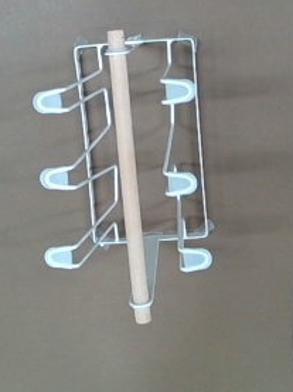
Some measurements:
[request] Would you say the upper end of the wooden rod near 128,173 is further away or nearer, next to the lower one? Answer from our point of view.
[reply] nearer
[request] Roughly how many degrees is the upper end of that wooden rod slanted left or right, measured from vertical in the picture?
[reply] 6° left
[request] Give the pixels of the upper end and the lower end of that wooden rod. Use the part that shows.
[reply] 114,30 and 143,323
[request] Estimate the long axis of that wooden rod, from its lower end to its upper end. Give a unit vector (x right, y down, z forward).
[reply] x=-0.09, y=-0.95, z=-0.30
